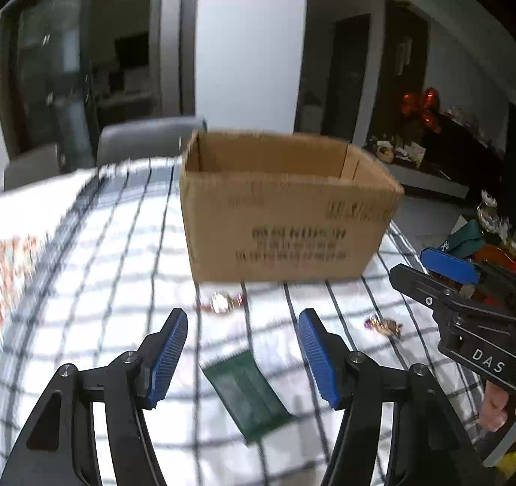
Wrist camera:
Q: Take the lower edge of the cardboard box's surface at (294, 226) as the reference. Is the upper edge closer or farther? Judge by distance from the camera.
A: Closer
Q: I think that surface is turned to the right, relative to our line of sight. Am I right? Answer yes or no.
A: Yes
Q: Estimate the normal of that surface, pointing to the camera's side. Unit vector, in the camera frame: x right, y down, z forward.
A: [0.10, 0.69, -0.71]
